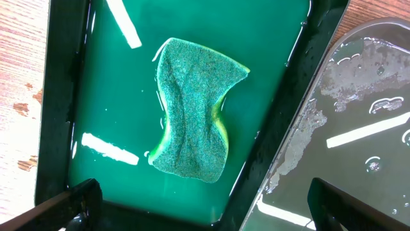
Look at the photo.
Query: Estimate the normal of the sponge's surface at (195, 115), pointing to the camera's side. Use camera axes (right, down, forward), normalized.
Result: x=0.00, y=0.30, z=-0.95
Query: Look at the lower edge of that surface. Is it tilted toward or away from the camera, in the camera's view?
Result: away
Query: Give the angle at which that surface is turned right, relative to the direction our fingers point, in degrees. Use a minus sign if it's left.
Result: 1
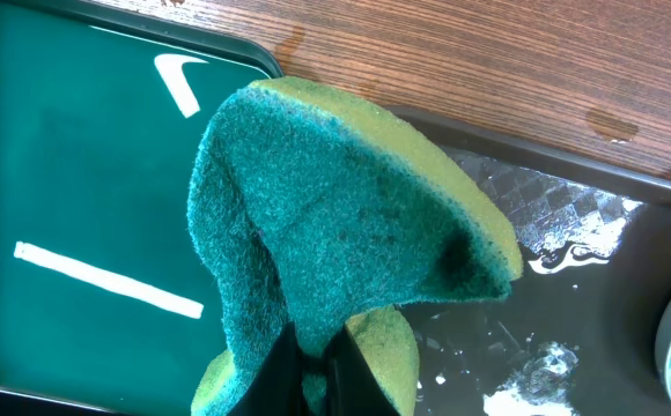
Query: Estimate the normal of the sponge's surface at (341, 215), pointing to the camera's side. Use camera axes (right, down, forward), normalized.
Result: x=-0.20, y=0.27, z=-0.94
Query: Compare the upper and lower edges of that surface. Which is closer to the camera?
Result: upper
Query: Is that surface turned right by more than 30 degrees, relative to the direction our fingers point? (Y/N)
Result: N
